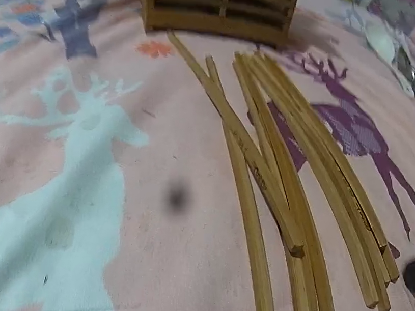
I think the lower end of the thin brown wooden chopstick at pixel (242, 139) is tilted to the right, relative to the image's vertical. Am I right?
yes
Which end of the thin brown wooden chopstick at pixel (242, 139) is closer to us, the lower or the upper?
the lower end
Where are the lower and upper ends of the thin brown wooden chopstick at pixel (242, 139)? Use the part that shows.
(299, 256) and (168, 31)
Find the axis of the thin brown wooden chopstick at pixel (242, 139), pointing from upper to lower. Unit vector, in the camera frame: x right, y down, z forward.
x=0.33, y=0.71, z=-0.63
